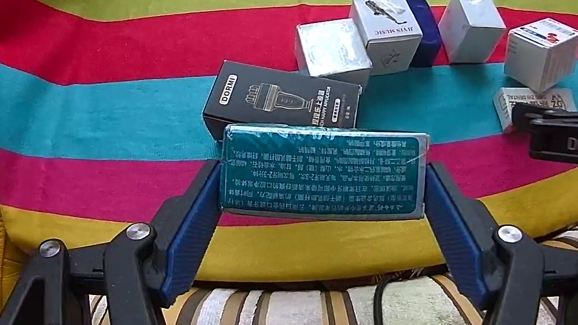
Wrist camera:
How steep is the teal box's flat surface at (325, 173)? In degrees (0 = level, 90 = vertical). 23°
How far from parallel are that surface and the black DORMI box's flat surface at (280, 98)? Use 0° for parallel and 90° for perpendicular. 22°
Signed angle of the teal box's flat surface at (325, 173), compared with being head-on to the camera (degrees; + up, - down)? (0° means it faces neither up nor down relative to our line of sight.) -5
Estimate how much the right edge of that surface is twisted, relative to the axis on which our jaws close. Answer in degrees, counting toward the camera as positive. -2
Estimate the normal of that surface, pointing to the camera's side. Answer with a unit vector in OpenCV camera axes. [-0.04, 0.05, -1.00]
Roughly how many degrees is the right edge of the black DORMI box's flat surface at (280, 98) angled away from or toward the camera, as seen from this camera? 3° toward
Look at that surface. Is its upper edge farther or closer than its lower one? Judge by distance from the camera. farther
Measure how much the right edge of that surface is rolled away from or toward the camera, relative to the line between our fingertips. 3° away
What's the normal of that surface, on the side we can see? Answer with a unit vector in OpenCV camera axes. [-0.02, -0.33, -0.94]
